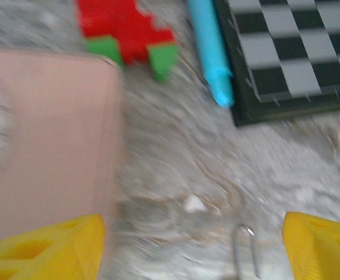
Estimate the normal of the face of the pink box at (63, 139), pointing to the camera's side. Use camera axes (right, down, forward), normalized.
(0.06, -0.26, -0.96)
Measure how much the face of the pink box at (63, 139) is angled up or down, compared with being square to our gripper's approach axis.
Up by 41 degrees
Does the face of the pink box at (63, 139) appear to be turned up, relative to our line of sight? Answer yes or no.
Yes
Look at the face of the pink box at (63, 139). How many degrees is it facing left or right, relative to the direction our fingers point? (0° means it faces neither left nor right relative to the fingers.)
Right by 12 degrees
